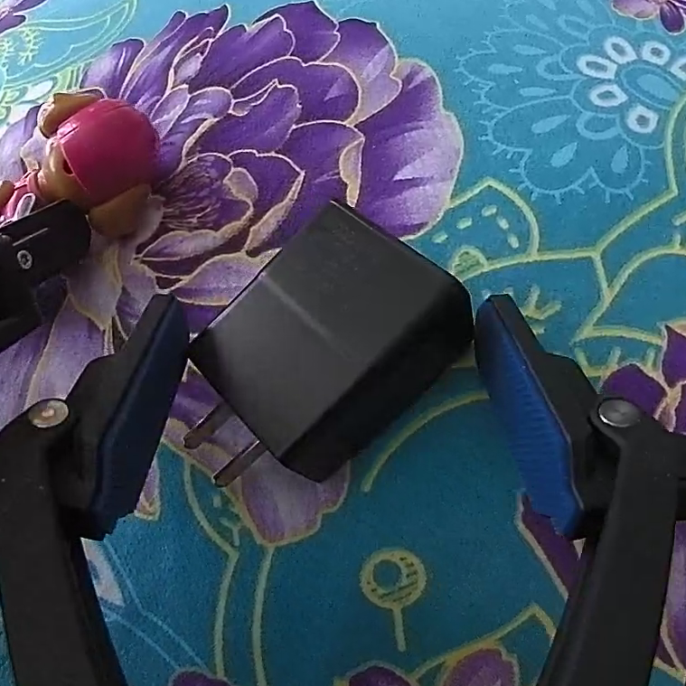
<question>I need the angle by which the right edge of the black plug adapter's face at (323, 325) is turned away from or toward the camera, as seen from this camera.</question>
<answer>Toward by 19°</answer>
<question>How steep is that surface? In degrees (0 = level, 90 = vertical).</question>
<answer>5°</answer>
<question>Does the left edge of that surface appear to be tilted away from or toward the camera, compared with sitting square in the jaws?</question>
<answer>Away</answer>
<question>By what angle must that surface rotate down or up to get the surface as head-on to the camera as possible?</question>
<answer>Turn it down by 23°</answer>
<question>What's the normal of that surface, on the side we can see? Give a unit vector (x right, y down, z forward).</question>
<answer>[-0.27, -0.34, -0.90]</answer>
